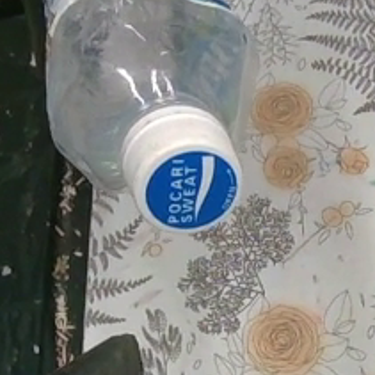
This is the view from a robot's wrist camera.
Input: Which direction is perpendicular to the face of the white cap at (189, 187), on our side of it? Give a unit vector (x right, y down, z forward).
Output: [0.21, 0.51, -0.83]
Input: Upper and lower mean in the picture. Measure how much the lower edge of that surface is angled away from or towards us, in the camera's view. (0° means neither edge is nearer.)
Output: away from us by 32 deg
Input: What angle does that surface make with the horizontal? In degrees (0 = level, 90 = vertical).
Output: 65 deg
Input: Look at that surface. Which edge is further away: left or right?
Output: the right edge
